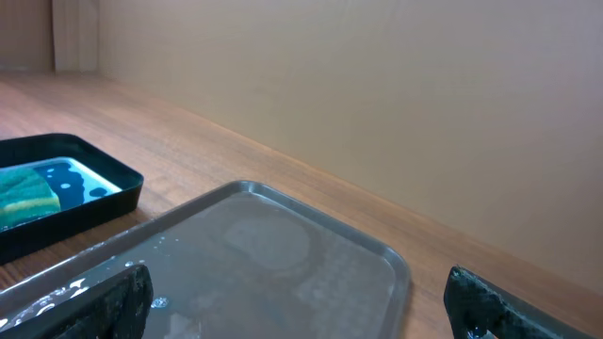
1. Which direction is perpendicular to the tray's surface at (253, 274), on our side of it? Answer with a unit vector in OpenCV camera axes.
x=0.26, y=-0.88, z=-0.40
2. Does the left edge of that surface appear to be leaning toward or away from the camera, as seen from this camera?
Toward.
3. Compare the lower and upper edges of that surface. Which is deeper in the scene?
Upper.
